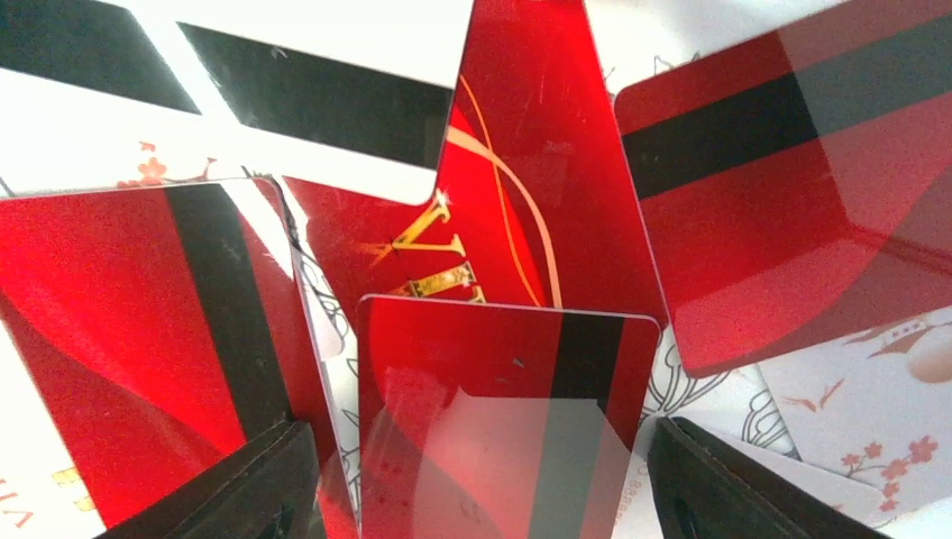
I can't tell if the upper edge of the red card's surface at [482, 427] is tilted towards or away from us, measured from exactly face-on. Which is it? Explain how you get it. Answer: Normal (right, down, forward): [-0.02, 0.34, -0.94]
Result: Towards.
